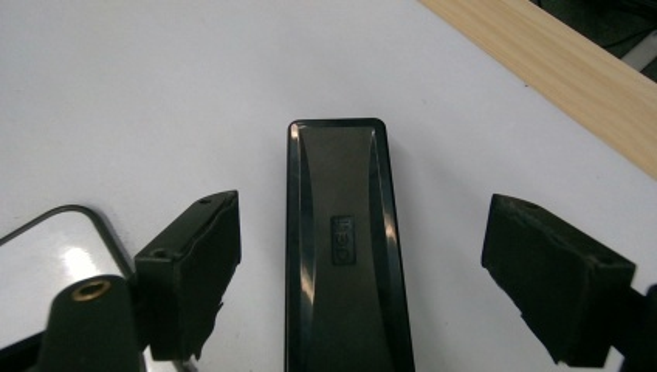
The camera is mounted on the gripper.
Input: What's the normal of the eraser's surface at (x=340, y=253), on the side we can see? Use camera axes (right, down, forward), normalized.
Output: (-0.01, -0.39, -0.92)
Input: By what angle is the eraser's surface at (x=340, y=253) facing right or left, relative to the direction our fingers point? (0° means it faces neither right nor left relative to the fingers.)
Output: 2 degrees left
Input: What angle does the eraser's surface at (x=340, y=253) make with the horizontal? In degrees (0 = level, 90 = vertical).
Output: 1 degree
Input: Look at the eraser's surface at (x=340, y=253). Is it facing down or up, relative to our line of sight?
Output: up
